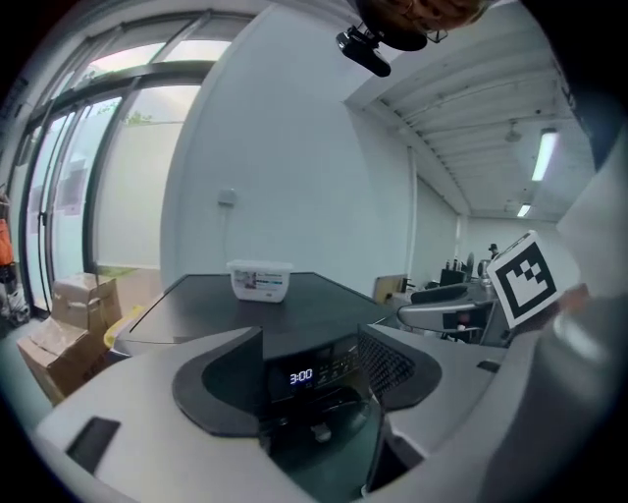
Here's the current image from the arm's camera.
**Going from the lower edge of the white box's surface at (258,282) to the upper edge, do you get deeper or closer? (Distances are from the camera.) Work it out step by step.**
Normal (right, down, forward): (0.10, 0.13, -0.99)
Result: Closer

